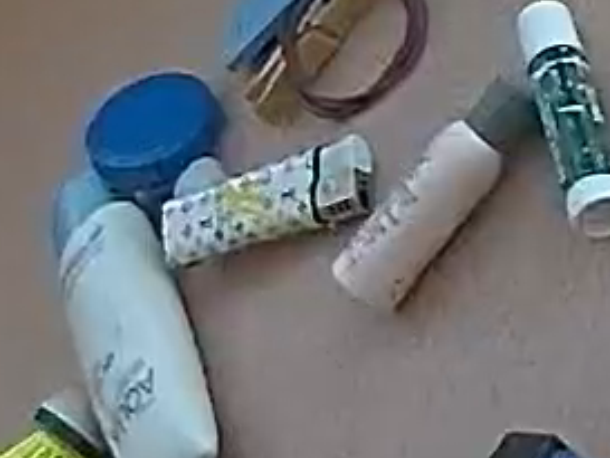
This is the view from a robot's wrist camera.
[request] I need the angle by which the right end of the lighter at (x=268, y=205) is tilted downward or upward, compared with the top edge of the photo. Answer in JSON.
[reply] {"direction": "up", "degrees": 17}
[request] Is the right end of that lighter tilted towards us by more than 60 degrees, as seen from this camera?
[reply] No
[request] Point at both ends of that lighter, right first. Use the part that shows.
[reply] (x=379, y=172) and (x=158, y=238)
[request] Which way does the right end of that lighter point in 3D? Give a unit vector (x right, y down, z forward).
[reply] (0.77, -0.21, -0.60)
